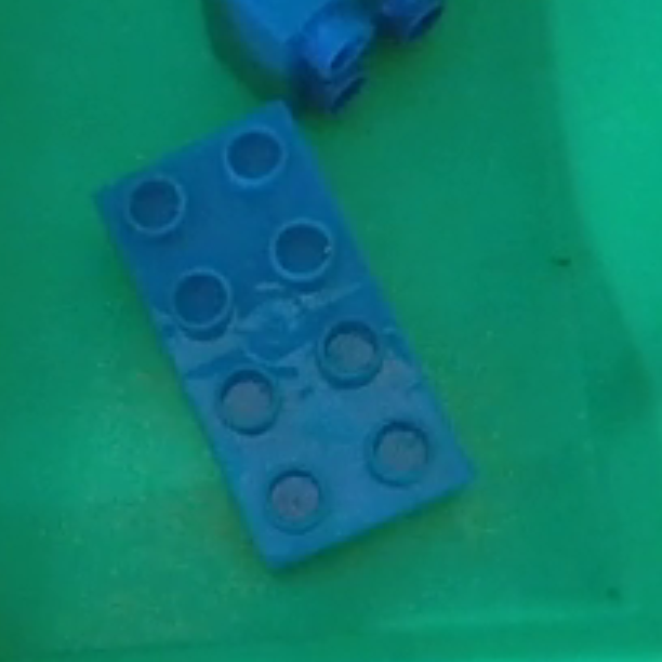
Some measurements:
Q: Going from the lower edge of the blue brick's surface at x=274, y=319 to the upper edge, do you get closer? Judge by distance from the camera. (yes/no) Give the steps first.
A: Normal (right, down, forward): x=-0.02, y=-0.19, z=-0.98
Result: No.
